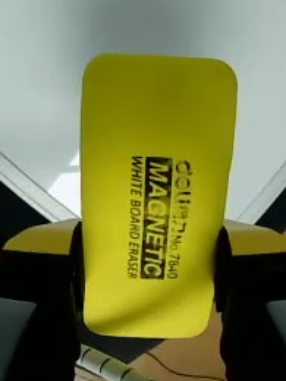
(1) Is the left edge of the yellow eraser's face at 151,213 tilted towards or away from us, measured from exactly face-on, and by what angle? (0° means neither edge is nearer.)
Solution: Towards by 2°.
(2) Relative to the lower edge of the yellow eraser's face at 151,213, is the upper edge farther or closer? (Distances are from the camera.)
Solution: Closer.
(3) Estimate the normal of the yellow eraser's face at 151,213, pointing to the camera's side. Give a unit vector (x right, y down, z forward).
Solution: [0.01, 0.27, -0.96]
